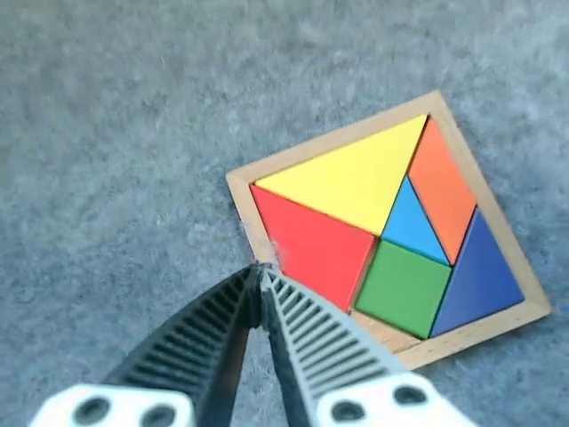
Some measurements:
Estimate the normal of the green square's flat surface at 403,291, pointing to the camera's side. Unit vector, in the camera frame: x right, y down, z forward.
[-0.06, -0.21, -0.98]
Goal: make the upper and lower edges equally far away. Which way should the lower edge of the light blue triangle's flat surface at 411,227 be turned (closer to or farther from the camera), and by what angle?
turn it 11° farther from the camera
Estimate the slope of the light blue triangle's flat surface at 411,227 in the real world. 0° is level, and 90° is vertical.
0°
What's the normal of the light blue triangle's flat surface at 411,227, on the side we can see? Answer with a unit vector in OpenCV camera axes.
[-0.06, -0.22, -0.97]
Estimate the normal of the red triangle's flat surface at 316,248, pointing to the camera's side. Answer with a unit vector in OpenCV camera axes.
[-0.06, -0.22, -0.97]
